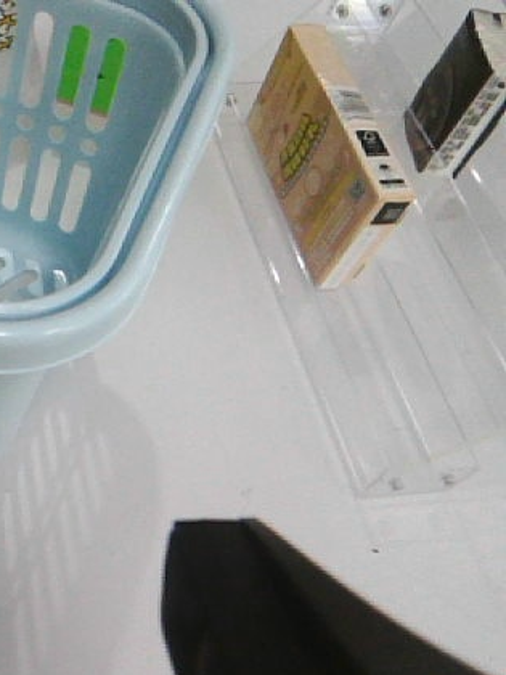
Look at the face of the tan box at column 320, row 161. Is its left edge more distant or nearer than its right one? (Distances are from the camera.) more distant
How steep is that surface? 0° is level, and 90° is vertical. 88 degrees
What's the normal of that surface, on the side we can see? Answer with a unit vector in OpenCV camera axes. [-0.88, 0.04, -0.48]
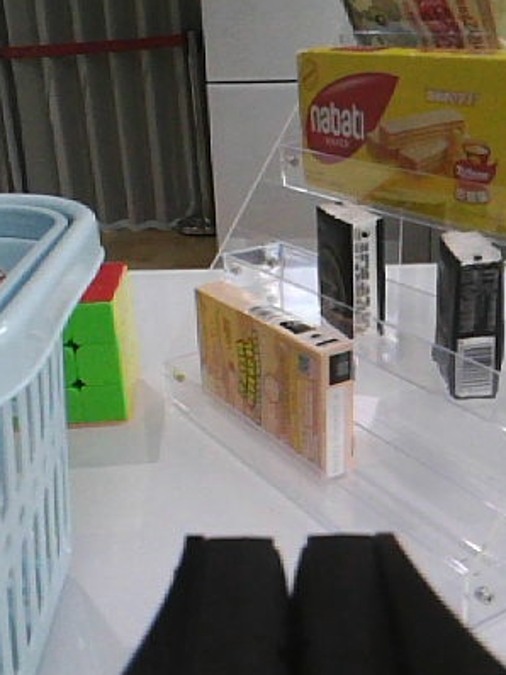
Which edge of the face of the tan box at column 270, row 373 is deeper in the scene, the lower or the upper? lower
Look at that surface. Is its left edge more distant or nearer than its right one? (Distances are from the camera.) more distant
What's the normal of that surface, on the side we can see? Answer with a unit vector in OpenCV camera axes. [-0.86, 0.20, -0.48]
